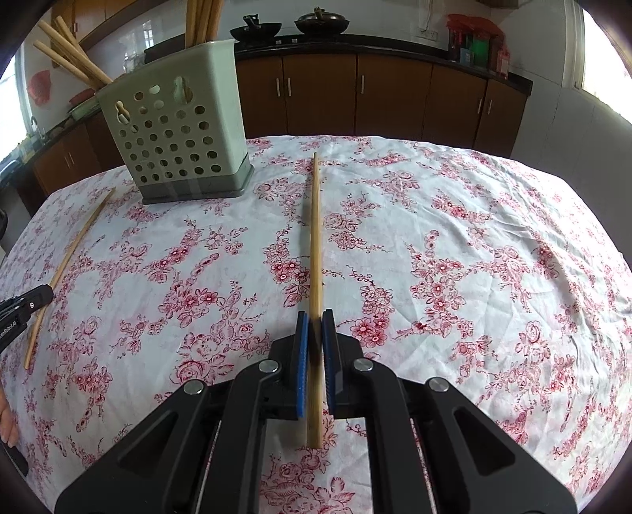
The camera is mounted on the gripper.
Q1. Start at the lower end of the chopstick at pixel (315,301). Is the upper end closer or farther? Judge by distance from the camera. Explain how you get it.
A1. Ends: upper (315,152); lower (315,448)
Axis, lower to upper (right, down, forward): [0.00, -0.77, 0.64]
Result: farther

